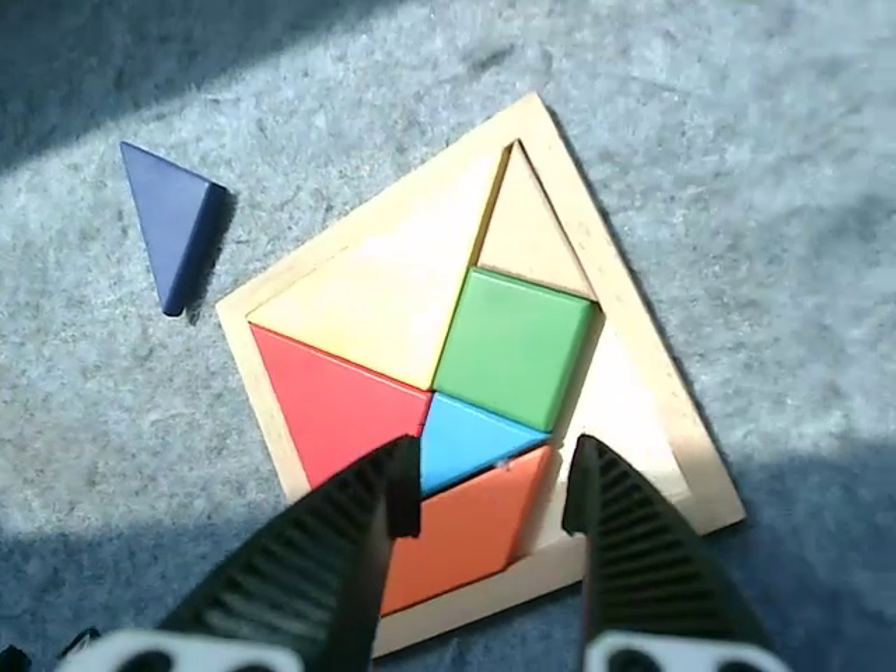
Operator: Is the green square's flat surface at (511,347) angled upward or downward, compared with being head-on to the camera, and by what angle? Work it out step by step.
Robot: Normal (right, down, forward): (-0.40, -0.02, -0.92)
Result: 0°
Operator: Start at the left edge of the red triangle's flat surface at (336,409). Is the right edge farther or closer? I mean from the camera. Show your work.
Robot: Normal (right, down, forward): (-0.40, 0.00, -0.92)
Result: Closer
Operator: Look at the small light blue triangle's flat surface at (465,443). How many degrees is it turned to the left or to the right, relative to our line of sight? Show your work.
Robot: Normal (right, down, forward): (-0.38, -0.02, -0.92)
Result: Left by 21°
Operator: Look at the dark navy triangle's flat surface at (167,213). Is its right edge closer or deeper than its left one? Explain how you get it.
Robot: Normal (right, down, forward): (-0.39, -0.03, -0.92)
Result: Closer
